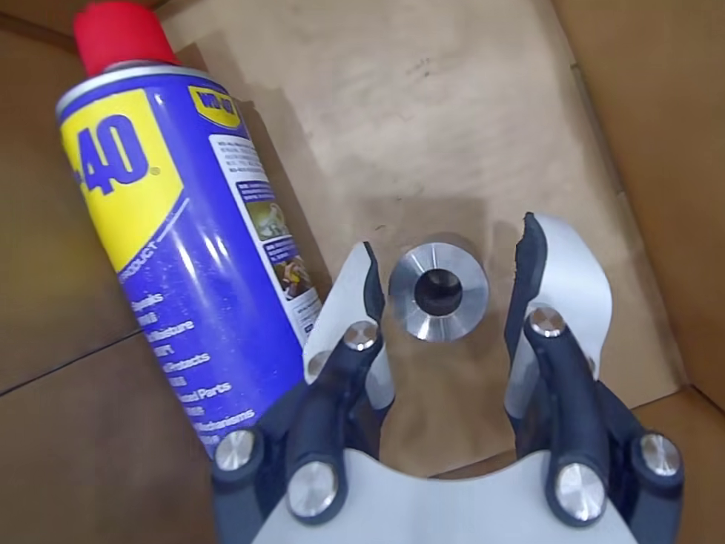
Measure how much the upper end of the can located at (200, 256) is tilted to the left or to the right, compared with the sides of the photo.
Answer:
Left by 22 deg
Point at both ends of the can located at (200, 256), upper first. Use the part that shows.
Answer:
(129, 65) and (270, 420)
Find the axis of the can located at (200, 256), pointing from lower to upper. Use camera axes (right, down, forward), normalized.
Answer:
x=-0.35, y=-0.93, z=-0.07
